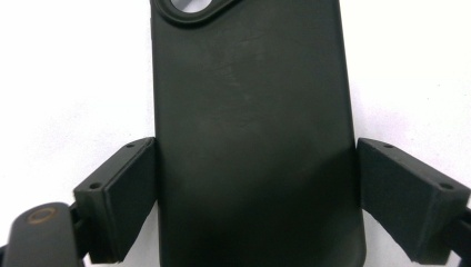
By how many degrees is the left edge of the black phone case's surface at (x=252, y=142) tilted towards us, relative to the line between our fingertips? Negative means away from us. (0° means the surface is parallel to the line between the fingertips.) -2
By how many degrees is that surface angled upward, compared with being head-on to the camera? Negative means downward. 2
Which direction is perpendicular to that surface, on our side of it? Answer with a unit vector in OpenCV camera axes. (-0.03, -0.08, -1.00)
